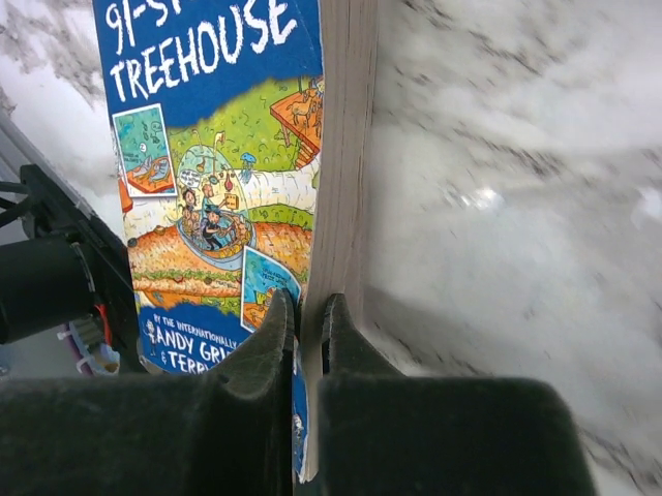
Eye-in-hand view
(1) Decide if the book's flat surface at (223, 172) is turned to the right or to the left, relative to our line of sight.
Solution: to the left
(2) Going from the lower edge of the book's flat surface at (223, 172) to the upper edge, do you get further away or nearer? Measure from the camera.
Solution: nearer
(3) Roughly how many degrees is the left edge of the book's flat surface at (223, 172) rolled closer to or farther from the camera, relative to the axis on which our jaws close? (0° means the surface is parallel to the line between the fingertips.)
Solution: farther from the camera by 35°
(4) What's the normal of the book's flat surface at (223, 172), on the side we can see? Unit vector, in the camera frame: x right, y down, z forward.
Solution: [-0.58, 0.25, -0.77]
